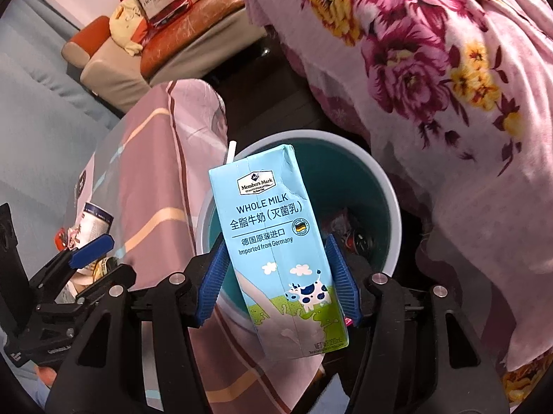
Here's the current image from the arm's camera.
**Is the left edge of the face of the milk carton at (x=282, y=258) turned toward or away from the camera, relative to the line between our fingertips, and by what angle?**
away by 4°

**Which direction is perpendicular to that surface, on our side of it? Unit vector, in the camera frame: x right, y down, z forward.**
(-0.08, -0.02, -1.00)

